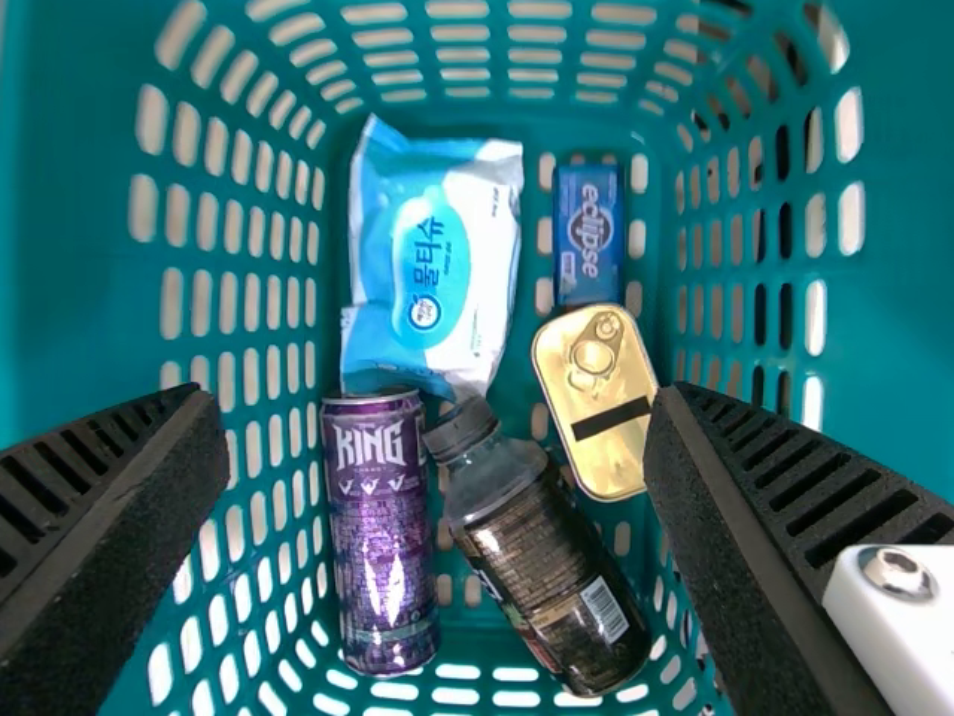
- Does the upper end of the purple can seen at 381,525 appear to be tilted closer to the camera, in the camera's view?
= yes
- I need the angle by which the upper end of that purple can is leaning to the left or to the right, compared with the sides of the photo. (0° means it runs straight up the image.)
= 4° left
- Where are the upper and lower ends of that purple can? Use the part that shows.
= 372,392 and 390,676
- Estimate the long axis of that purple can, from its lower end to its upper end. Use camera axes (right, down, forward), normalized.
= (-0.04, -0.99, -0.10)
